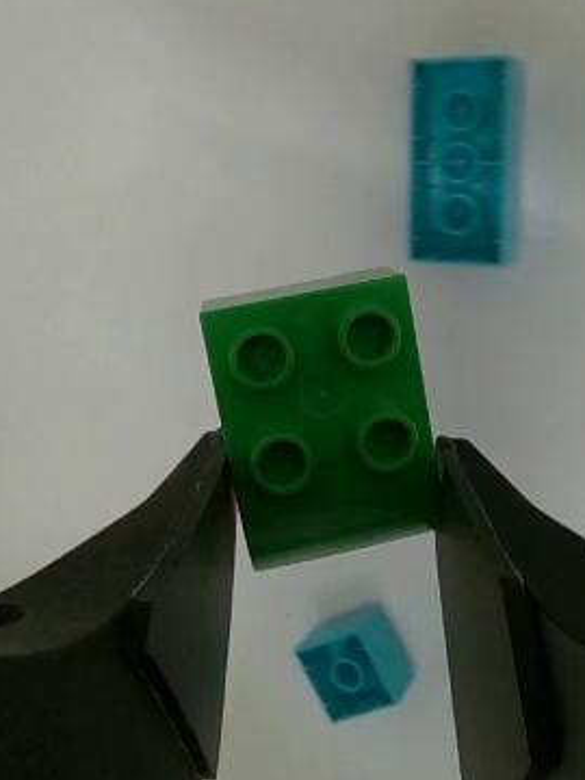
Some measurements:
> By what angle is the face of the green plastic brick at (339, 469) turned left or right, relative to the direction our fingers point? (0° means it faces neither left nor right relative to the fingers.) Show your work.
Normal (right, down, forward): (0.01, 0.17, -0.99)
Fingers: (0.04, -0.80, 0.60)
Result: right by 5°
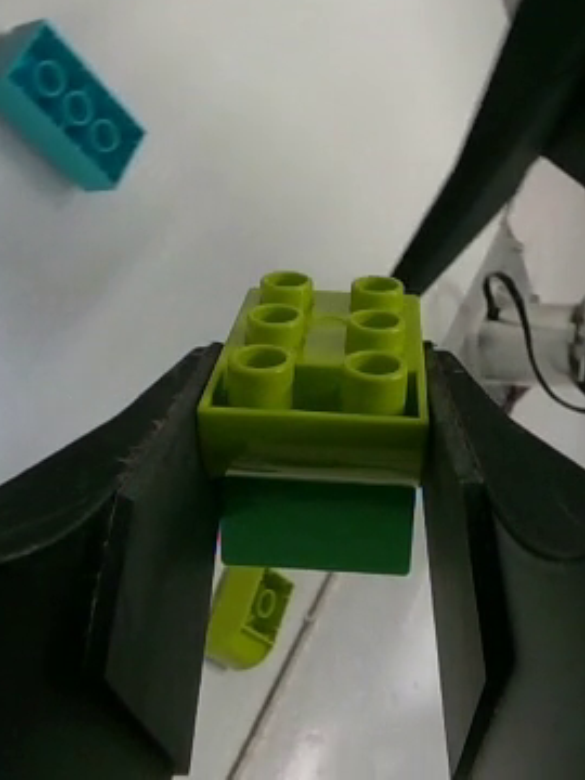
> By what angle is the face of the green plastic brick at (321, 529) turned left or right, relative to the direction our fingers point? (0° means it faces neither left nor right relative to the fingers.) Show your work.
Normal (right, down, forward): (-0.13, 0.56, -0.82)
Fingers: (0.04, -0.85, 0.52)
Result: left by 4°
